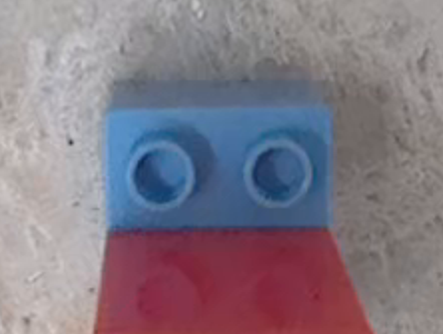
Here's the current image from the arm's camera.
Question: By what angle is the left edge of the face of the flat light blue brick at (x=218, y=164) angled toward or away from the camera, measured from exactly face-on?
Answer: toward by 1 deg

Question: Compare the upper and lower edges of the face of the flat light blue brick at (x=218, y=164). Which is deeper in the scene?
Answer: lower

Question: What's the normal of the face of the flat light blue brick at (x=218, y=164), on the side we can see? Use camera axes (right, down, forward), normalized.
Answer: (0.02, 0.23, -0.97)

